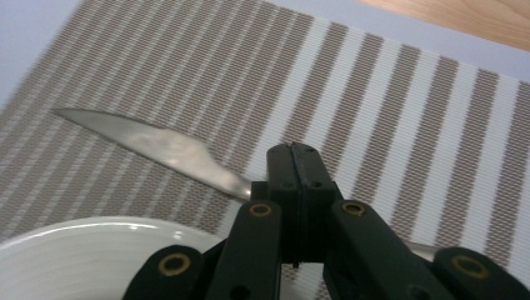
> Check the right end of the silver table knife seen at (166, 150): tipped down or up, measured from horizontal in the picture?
Down.
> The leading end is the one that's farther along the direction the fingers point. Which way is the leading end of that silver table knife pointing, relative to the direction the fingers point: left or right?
Left.
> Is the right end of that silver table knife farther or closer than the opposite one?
Closer.
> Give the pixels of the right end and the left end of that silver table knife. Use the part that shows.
(254, 188) and (58, 103)
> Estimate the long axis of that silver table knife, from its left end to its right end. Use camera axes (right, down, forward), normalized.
[0.92, 0.38, -0.14]
